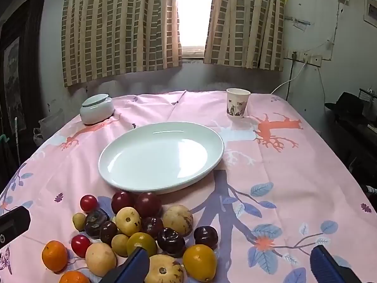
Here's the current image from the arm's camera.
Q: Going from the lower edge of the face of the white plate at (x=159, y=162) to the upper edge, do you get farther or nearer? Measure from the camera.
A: Farther.
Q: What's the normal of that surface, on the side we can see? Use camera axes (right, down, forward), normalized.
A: x=-0.06, y=-0.87, z=-0.49
